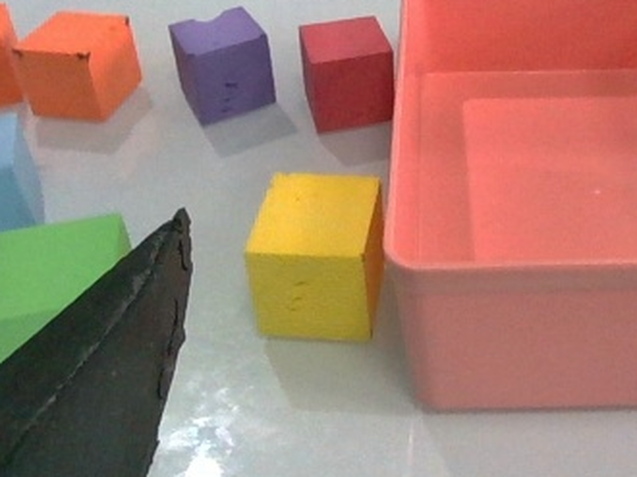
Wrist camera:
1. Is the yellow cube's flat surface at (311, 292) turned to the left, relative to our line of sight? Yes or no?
Yes.
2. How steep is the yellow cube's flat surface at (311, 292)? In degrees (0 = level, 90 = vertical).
90 deg.
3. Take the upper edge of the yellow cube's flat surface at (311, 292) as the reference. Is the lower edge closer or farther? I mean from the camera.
Farther.
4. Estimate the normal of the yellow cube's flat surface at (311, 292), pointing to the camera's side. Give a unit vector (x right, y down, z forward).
[-0.21, 0.69, -0.69]
